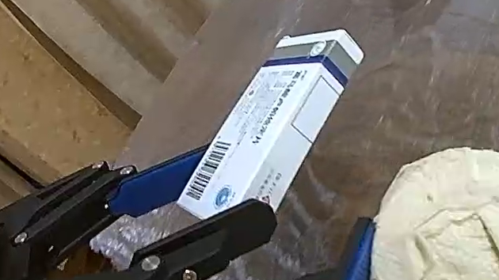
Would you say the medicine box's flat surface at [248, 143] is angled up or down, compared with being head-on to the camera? up
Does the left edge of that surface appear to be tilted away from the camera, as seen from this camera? yes
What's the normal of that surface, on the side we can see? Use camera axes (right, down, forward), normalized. x=-0.71, y=-0.51, z=-0.48
